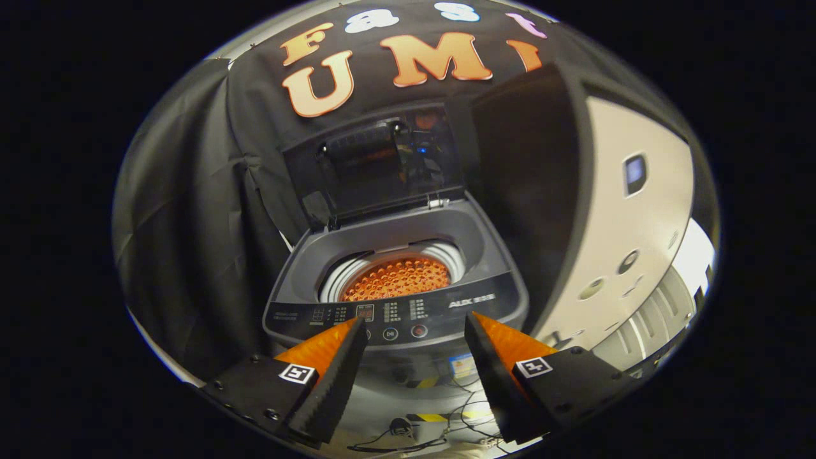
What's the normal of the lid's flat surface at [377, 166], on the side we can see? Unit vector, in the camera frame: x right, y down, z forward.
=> x=0.03, y=0.46, z=-0.89
